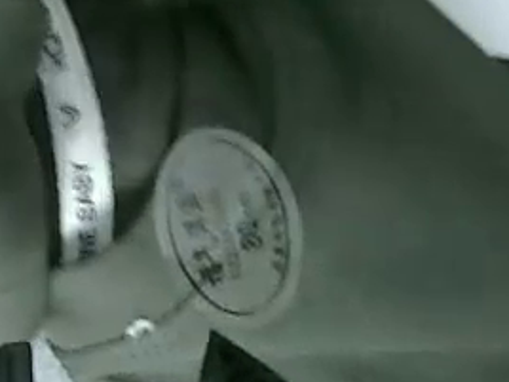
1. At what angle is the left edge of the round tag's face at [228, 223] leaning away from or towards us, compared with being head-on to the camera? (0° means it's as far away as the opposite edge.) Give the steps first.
Normal (right, down, forward): (0.06, 0.13, -0.99)
Result: 2° towards
